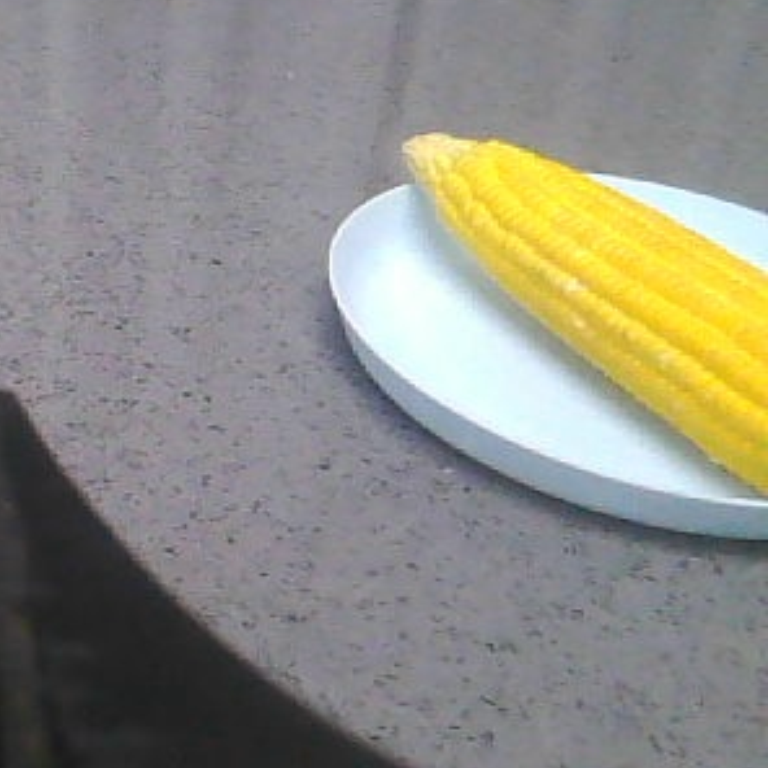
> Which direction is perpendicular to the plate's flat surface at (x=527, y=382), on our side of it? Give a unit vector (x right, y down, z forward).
(0.17, -0.81, -0.57)
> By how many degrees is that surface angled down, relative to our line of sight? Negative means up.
-56
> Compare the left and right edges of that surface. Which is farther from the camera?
The right edge
